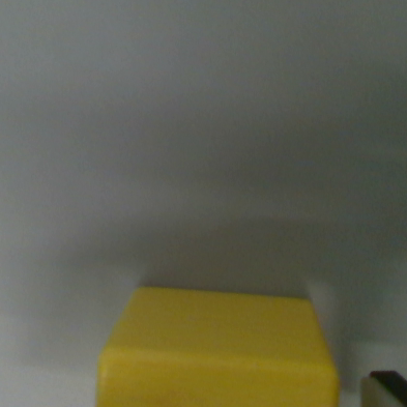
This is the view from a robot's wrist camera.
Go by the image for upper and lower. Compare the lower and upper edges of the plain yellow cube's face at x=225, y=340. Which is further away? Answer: Upper
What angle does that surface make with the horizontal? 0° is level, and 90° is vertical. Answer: 89°
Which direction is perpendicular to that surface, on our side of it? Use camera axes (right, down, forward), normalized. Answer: (0.05, -0.99, -0.16)
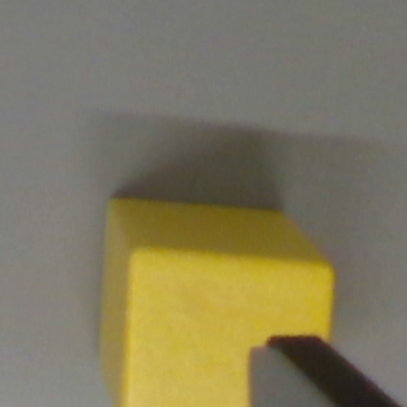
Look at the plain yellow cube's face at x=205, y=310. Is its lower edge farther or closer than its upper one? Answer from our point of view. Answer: Farther
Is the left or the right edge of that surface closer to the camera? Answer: Left
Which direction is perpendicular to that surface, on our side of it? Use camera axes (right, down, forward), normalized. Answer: (0.15, 0.17, -0.97)
